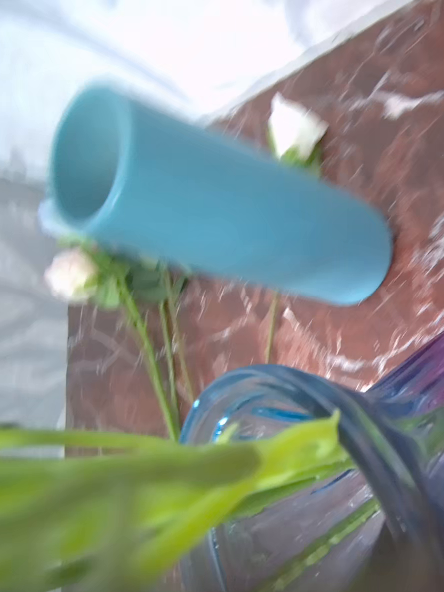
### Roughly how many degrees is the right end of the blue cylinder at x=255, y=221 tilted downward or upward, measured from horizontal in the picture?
20° downward

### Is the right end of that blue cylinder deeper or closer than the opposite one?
deeper

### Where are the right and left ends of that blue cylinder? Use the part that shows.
x=387, y=269 and x=52, y=149

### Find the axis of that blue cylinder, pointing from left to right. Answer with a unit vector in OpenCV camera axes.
x=0.84, y=0.12, z=0.53

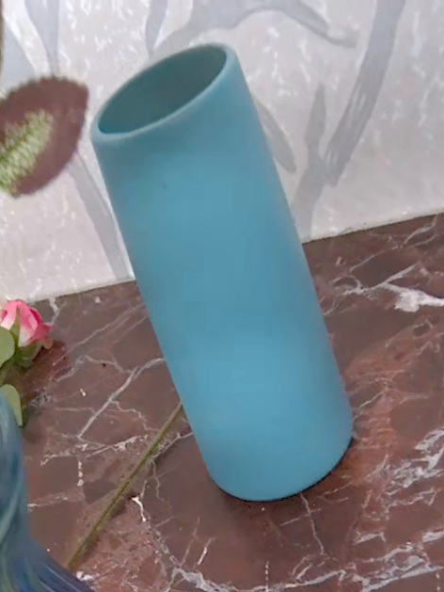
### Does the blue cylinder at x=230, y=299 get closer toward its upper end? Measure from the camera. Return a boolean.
true

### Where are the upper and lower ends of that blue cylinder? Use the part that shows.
x=146, y=68 and x=298, y=491

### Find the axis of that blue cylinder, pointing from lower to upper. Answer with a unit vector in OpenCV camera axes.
x=-0.36, y=-0.82, z=-0.45

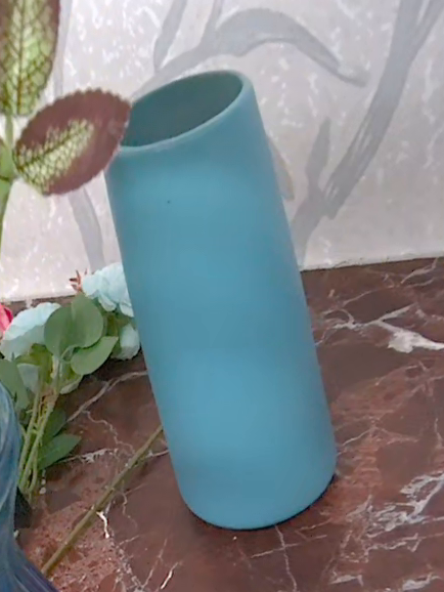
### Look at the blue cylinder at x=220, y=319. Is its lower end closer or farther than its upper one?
farther

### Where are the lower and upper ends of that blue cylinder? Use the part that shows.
x=272, y=524 and x=160, y=87

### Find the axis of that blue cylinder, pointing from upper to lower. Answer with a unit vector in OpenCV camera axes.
x=0.26, y=0.86, z=0.44

